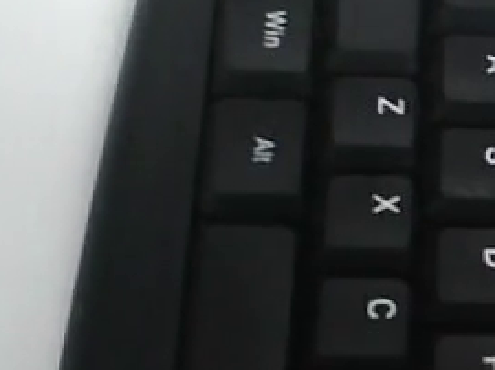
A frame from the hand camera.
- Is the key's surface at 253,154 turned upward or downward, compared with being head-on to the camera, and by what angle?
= Upward by 30°
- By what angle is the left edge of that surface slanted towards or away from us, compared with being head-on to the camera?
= Away from us by 17°
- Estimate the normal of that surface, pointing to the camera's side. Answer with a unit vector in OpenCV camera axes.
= (-0.26, -0.45, -0.85)
